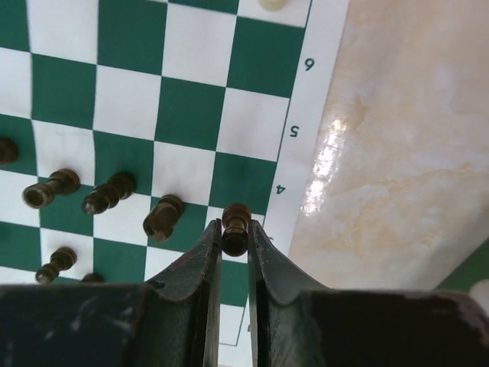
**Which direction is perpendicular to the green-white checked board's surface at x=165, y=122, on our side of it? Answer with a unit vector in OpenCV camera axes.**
[-0.03, 0.31, -0.95]

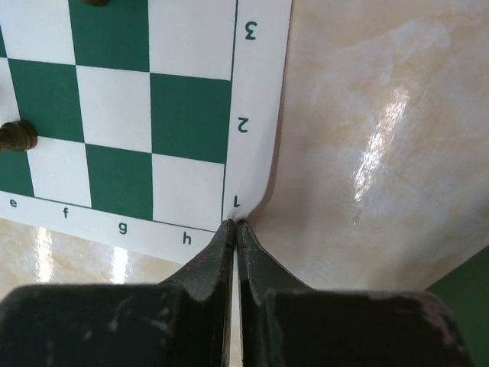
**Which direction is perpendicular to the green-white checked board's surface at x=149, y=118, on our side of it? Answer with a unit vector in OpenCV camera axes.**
[-0.21, 0.35, -0.91]

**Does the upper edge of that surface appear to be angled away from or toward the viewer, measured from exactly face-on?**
toward

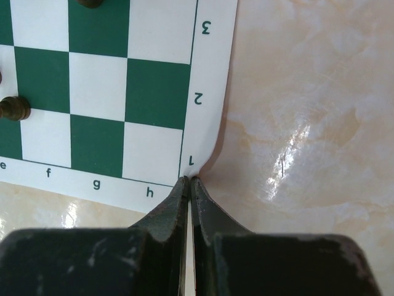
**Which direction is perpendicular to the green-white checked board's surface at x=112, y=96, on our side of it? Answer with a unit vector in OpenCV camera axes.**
[-0.17, 0.23, -0.96]

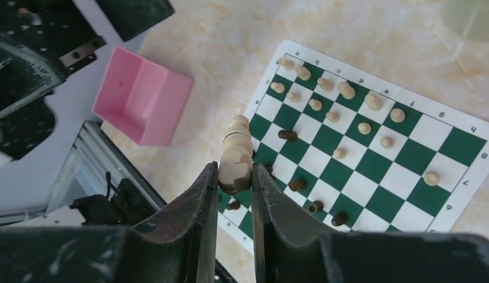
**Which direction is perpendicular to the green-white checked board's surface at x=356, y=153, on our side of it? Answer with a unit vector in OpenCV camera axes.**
[-0.49, -0.06, -0.87]

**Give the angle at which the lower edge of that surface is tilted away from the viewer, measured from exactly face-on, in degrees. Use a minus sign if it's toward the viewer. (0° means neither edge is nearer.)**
-1

